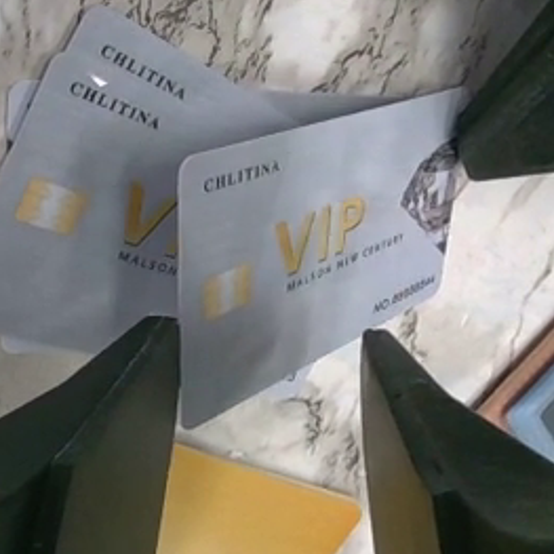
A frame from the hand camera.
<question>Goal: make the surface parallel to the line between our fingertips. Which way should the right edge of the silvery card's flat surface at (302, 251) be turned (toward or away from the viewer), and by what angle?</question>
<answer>turn it toward the viewer by 40 degrees</answer>
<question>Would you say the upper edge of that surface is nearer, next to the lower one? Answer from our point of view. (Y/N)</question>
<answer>Y</answer>
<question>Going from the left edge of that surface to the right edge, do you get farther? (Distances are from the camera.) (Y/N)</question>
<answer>Y</answer>
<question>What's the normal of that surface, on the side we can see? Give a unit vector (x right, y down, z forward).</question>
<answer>x=0.63, y=0.36, z=-0.69</answer>
